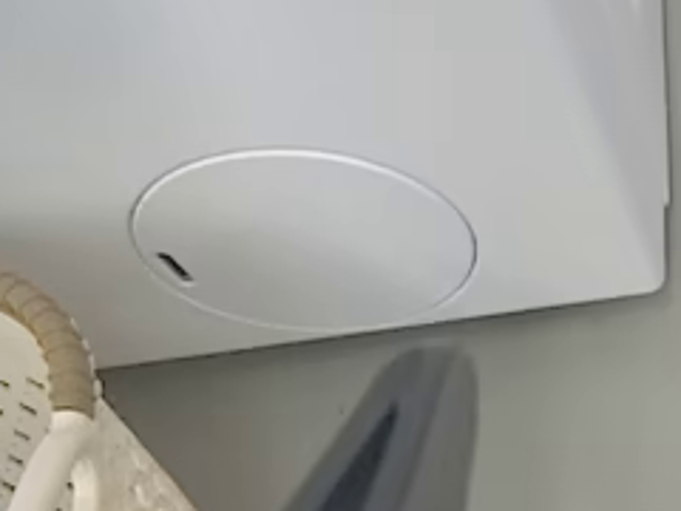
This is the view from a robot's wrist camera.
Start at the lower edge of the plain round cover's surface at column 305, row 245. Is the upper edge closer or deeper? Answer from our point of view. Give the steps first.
Normal (right, down, forward): (-0.06, 0.85, -0.53)
Result: Closer.
